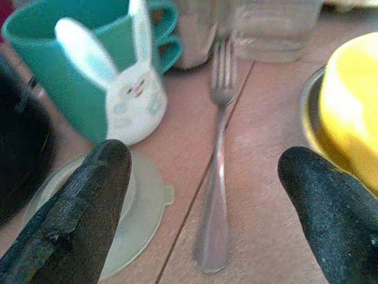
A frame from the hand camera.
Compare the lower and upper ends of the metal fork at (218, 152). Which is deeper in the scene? upper
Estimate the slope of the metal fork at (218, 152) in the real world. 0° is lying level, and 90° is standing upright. 1 deg
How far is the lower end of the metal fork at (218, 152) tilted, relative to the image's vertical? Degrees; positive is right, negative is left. -4
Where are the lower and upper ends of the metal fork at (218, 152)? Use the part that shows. (210, 273) and (226, 35)
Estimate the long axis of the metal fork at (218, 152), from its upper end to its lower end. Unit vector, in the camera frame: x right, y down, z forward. x=-0.13, y=0.78, z=-0.61
